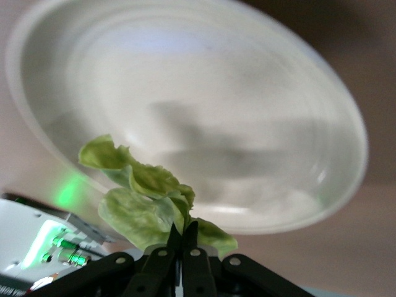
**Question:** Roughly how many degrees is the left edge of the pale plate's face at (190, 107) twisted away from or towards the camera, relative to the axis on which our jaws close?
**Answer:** 16 degrees away from the camera

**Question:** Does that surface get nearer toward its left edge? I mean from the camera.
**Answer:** no

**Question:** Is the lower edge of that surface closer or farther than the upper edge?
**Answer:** farther

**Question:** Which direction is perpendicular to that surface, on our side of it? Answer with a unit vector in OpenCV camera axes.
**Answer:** (-0.27, 0.76, -0.59)

